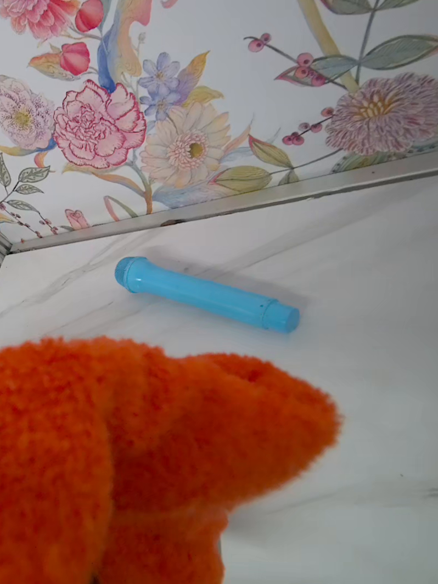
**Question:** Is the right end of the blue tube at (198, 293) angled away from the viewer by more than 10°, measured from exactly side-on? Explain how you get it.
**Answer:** Ends: right (298, 324); left (115, 266)
Axis, left to right (right, down, forward): [0.84, 0.27, -0.47]
Result: No.

